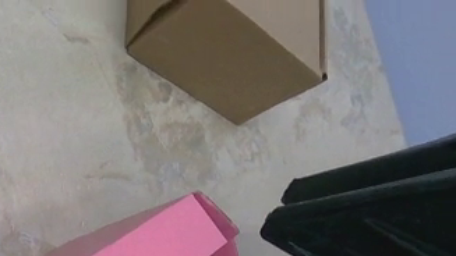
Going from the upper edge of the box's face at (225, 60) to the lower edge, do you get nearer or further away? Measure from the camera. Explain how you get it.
Normal (right, down, forward): x=0.04, y=0.83, z=-0.56
Result: Further away
